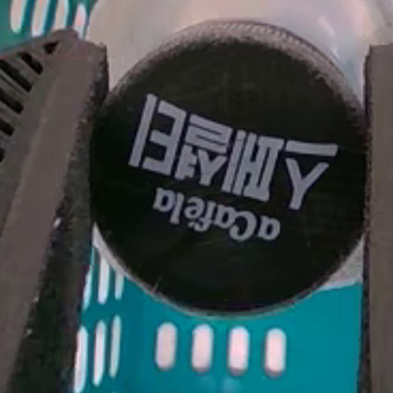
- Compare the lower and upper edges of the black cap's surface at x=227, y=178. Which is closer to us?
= upper
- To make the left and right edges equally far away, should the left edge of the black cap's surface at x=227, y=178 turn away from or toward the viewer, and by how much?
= turn it 7 degrees toward the viewer
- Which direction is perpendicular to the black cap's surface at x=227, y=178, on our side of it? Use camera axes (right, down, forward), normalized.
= [-0.15, 0.24, -0.96]
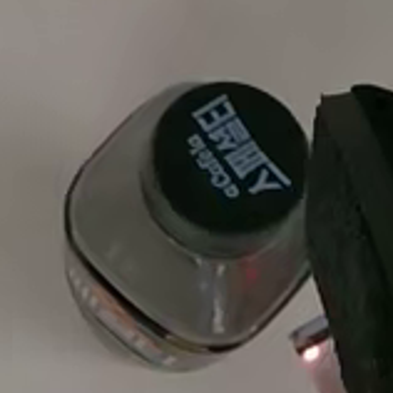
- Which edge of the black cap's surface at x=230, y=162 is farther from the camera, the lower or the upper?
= upper
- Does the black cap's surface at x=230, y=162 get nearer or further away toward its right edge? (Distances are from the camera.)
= further away
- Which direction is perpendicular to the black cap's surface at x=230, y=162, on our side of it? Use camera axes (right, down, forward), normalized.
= [0.14, -0.22, -0.97]
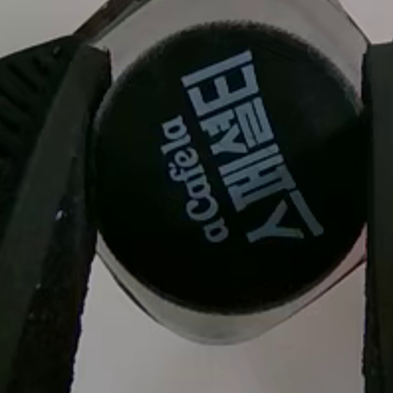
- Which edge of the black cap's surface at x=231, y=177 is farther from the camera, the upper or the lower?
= lower
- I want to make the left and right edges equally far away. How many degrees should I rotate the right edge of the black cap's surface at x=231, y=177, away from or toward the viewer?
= 0 degrees
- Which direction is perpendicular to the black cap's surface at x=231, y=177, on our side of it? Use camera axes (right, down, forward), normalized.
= [-0.05, 0.31, -0.95]
